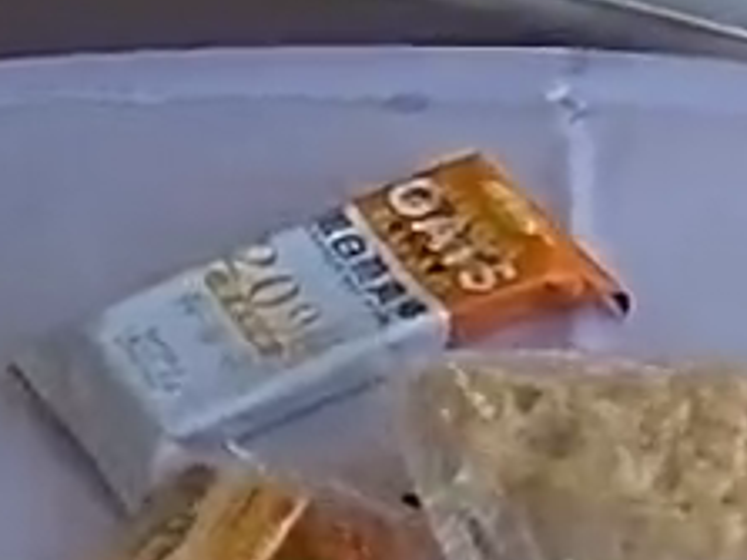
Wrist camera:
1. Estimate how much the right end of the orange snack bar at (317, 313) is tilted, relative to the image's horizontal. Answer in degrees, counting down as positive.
-24
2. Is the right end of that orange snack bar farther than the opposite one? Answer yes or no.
Yes.
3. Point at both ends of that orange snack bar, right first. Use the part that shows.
(580, 199) and (56, 436)
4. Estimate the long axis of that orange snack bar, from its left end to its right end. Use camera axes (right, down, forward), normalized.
[0.85, -0.41, 0.34]
